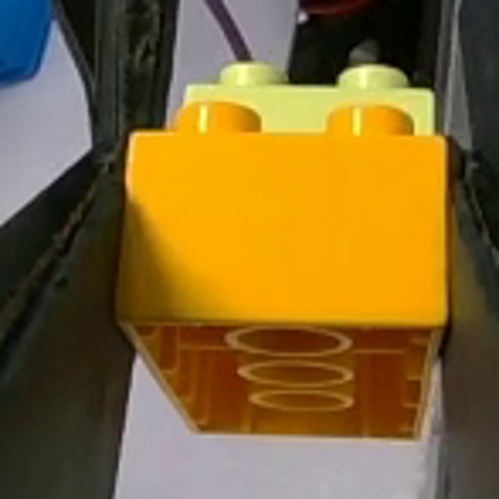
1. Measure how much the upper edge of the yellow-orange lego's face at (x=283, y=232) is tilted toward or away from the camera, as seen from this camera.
away by 10°
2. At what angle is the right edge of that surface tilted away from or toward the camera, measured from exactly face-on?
toward by 5°
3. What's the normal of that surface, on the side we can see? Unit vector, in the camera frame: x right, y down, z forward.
[-0.11, -0.17, -0.98]
